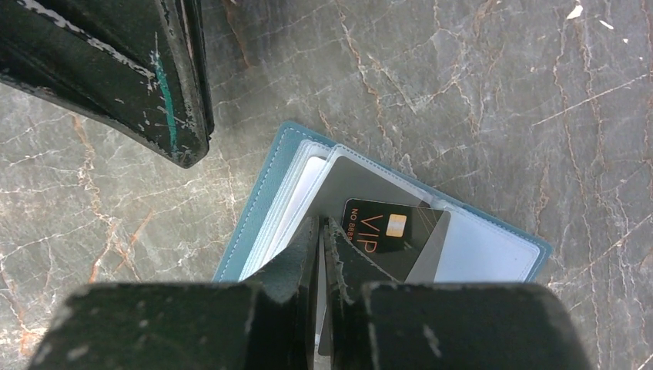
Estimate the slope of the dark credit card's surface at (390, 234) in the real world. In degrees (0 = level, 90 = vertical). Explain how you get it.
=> Normal (right, down, forward): x=0.13, y=0.26, z=-0.96
Up: x=0.07, y=0.21, z=-0.98
Result: 4 degrees
